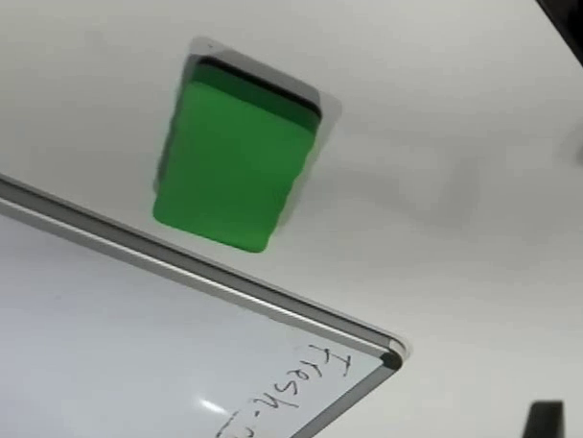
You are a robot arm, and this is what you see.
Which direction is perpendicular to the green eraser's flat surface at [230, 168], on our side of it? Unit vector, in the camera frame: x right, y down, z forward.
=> x=-0.19, y=0.72, z=-0.67
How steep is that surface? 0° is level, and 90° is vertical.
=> 1 degree
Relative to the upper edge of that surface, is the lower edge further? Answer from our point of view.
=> Yes
